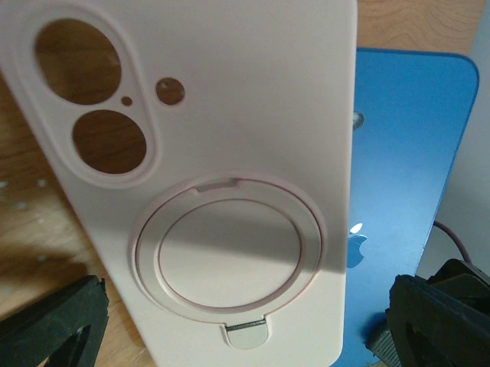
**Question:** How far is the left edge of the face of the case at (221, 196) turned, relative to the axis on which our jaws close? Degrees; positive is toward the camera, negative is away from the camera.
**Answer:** 6

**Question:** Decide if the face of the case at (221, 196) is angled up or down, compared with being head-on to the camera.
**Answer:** Down

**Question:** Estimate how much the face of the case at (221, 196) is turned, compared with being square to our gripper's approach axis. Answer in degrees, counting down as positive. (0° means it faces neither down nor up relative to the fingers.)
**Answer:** 1

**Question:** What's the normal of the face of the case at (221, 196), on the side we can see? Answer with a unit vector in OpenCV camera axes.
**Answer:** (0.11, 0.43, -0.90)

